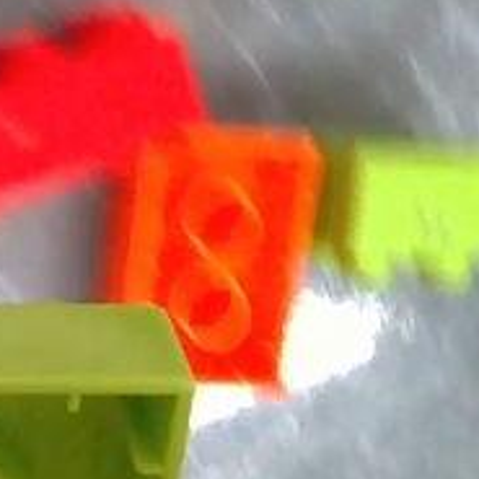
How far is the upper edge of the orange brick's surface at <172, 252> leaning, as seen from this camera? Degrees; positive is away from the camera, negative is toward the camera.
-13
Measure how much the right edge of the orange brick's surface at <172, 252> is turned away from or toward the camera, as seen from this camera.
away from the camera by 18 degrees
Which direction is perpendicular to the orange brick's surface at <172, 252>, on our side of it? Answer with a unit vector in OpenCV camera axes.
[0.36, 0.20, -0.91]
